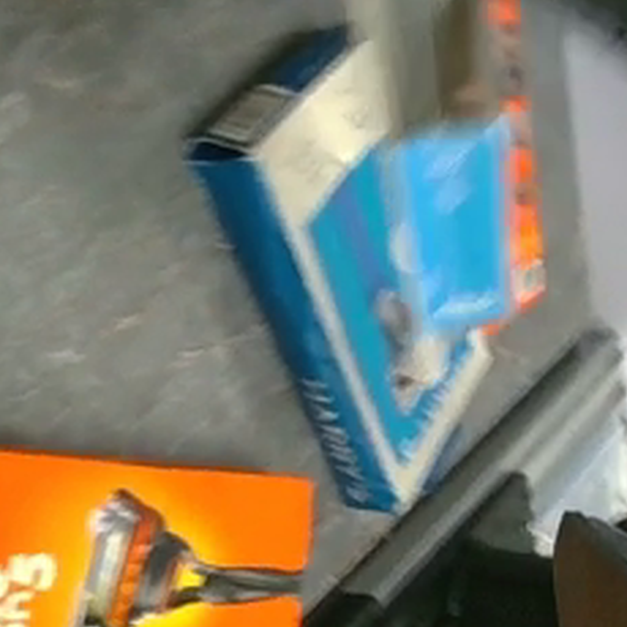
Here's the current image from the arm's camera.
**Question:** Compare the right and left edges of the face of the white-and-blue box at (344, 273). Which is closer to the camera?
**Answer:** the left edge

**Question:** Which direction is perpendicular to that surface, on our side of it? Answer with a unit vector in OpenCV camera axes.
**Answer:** x=0.82, y=0.01, z=-0.56

